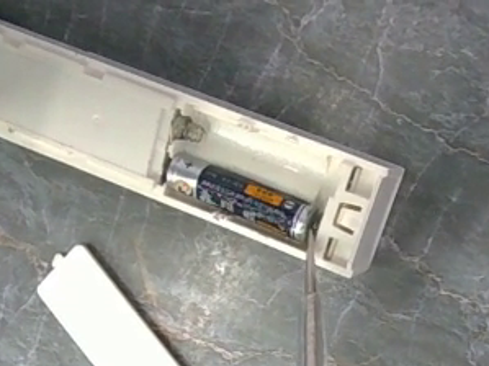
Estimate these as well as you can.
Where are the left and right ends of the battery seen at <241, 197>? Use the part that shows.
<167, 167> and <312, 226>
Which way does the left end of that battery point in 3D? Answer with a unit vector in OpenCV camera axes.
(-0.87, -0.33, 0.36)
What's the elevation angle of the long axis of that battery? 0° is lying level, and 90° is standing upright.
0 degrees
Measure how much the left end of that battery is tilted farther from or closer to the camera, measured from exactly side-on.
Farther from the camera by 21 degrees
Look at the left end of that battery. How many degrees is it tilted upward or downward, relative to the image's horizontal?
Upward by 22 degrees
